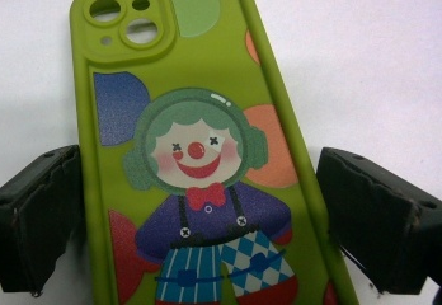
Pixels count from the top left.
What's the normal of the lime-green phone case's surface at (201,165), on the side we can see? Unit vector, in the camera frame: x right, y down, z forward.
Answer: (0.16, -0.29, -0.94)
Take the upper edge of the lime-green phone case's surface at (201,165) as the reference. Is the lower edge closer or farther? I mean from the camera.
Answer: Closer
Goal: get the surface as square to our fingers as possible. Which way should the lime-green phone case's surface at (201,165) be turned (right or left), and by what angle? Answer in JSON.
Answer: {"turn": "none", "degrees": 0}
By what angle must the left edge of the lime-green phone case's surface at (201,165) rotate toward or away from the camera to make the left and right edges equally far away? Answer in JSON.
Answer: {"turn": "away", "degrees": 6}
